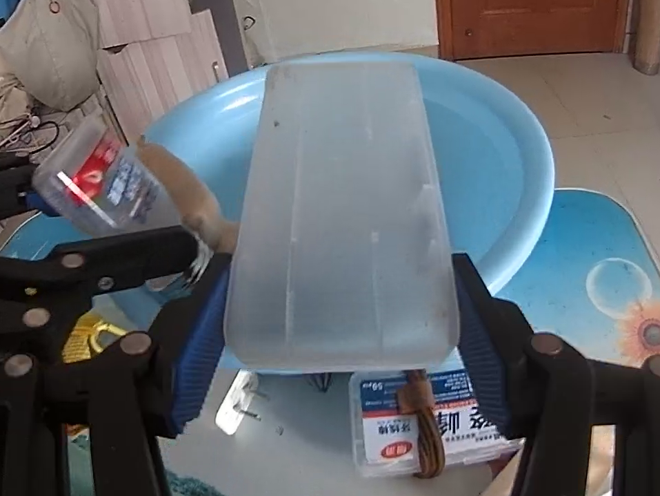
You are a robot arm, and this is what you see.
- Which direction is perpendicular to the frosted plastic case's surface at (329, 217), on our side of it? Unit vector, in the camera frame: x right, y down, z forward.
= [-0.11, -0.41, -0.91]
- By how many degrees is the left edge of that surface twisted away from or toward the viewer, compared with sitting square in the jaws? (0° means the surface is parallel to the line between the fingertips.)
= Away from the viewer by 5°.
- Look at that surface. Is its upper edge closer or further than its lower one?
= Further.
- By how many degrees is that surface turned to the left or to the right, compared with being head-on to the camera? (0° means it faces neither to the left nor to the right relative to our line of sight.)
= To the left by 7°.
